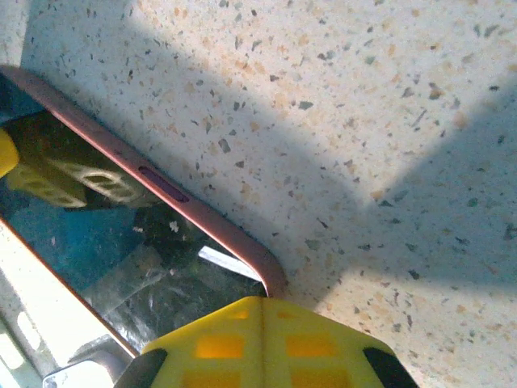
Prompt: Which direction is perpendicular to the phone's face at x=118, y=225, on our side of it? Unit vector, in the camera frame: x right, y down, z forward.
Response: x=-0.42, y=0.22, z=-0.88

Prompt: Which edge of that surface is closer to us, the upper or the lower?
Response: The upper edge.

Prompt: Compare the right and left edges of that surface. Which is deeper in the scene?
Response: The left edge.

